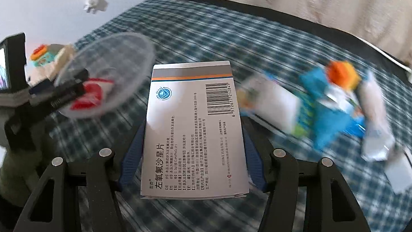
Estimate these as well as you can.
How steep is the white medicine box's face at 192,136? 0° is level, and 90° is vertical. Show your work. Normal (right, down, forward): (-0.03, -0.43, -0.90)
Up: (-0.08, -0.53, -0.85)
Result: 7 deg.
